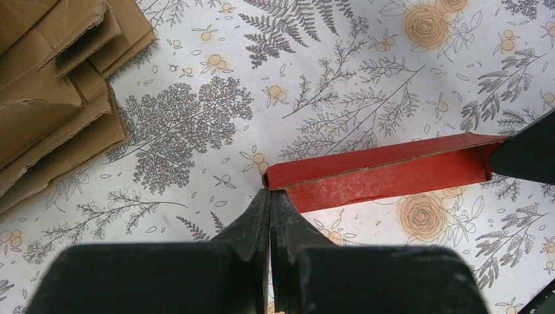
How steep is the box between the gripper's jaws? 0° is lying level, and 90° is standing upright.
1°
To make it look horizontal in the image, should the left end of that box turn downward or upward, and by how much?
turn it upward by 10°
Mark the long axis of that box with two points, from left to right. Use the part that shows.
[265, 193] and [510, 152]
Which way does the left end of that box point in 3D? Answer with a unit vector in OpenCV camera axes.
x=-0.99, y=0.16, z=-0.02
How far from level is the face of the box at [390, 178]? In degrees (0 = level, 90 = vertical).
23°
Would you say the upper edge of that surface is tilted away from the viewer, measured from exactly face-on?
no
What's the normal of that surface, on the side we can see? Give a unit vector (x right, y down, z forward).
x=0.05, y=0.26, z=-0.96
